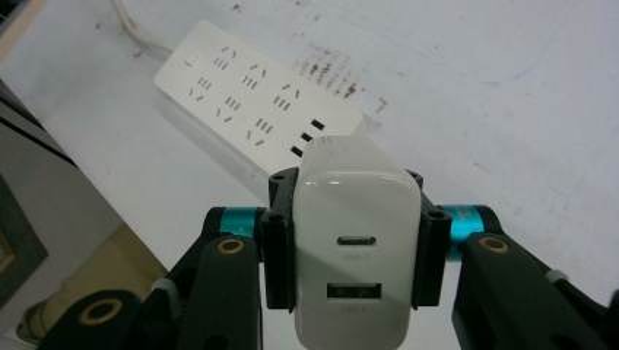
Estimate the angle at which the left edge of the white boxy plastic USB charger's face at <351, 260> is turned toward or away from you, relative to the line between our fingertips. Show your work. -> Normal (right, down, forward): (-0.01, 0.25, -0.97)
Line between the fingertips: (1.00, 0.01, 0.01)
Result: 1 deg away.
